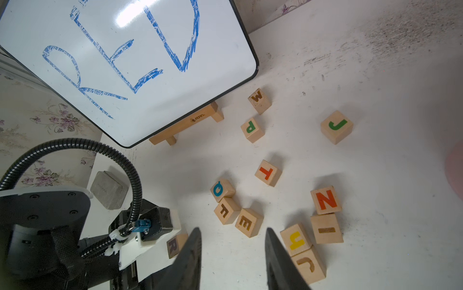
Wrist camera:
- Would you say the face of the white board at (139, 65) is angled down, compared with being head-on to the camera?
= yep
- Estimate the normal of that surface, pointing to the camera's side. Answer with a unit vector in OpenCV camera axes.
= (-0.07, 0.68, -0.73)
